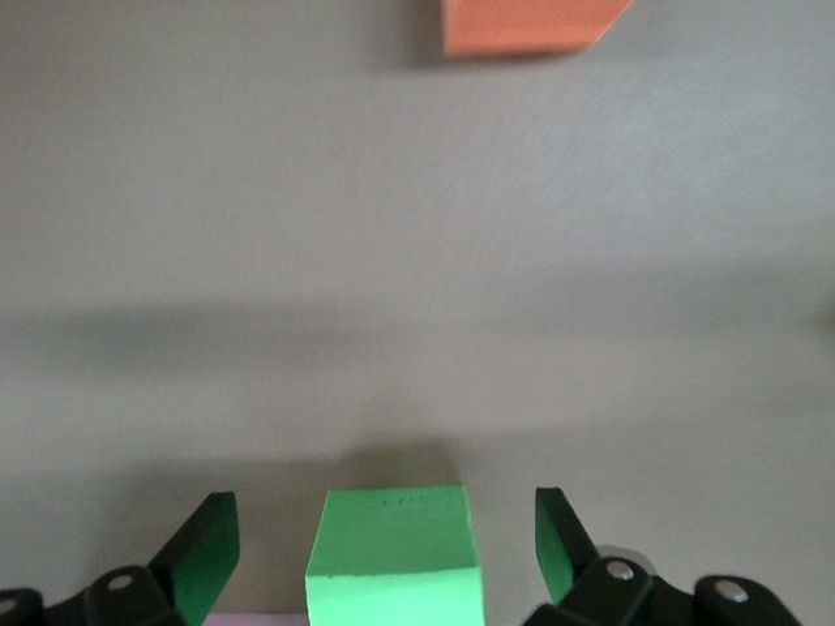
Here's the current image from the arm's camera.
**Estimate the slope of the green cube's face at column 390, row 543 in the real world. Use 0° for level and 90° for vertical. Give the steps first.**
Normal (right, down, forward): (-0.03, -1.00, -0.07)
Up: (0.02, 0.14, -0.99)
Result: 86 degrees

